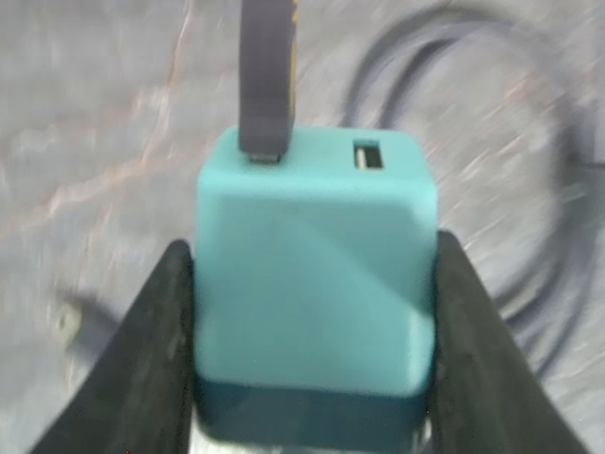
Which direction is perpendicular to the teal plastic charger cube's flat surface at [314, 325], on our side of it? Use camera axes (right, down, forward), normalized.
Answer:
x=-0.05, y=0.38, z=-0.92
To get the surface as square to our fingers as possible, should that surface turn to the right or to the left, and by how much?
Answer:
Turn it right by 3°
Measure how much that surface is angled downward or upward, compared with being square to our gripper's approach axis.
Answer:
Up by 28°
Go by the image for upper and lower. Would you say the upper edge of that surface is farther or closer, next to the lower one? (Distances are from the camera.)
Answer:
Closer
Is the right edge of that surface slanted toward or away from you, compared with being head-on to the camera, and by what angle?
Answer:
Toward by 2°
